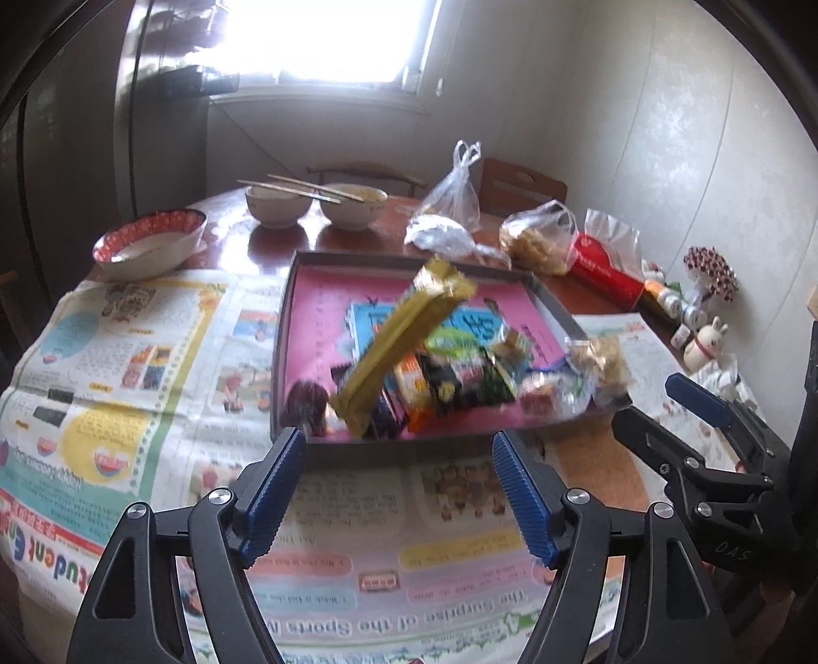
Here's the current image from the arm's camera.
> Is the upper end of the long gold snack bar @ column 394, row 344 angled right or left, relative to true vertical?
right
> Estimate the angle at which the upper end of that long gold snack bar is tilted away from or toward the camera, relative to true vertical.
away from the camera by 31°
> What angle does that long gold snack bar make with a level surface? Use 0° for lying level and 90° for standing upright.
53°
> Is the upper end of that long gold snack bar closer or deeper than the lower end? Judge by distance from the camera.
closer
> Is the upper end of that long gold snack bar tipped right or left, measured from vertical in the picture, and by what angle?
right by 37°
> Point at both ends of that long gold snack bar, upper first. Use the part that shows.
column 453, row 265 and column 336, row 423
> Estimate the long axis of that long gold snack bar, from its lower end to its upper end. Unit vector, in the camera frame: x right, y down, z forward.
(0.60, -0.80, -0.09)
